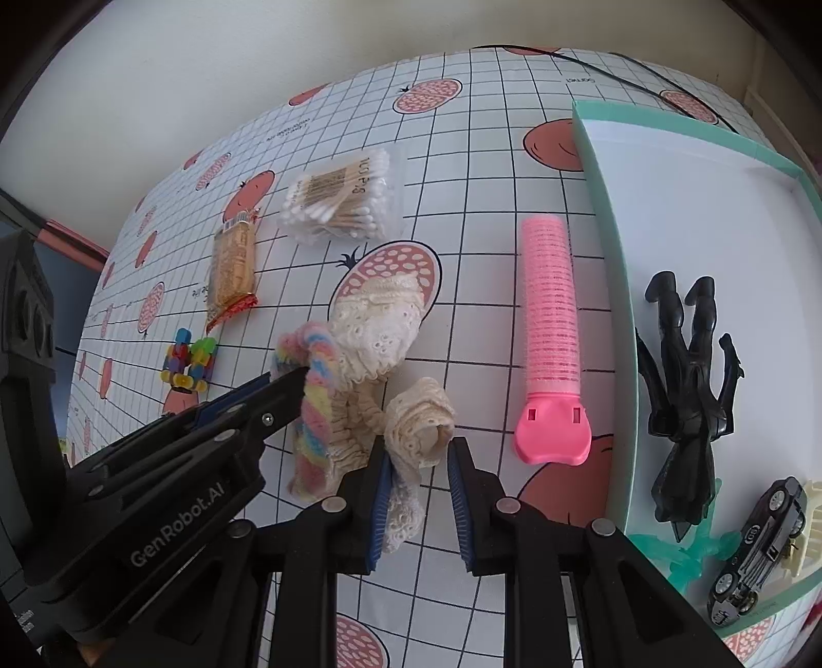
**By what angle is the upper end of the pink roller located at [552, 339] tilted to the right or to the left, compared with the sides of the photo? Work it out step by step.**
Ends: upper [537, 215]; lower [552, 465]
Result: 3 degrees to the left

